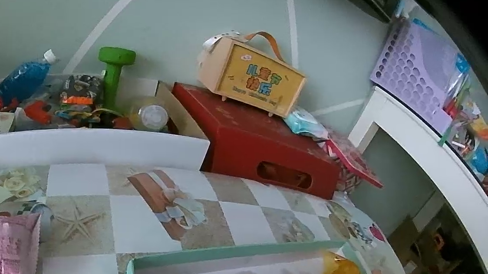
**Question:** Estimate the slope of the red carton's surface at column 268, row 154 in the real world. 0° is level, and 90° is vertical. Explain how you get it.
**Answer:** Normal (right, down, forward): (0.56, 0.12, -0.82)
Up: (0.41, -0.85, -0.33)
Result: 67 degrees

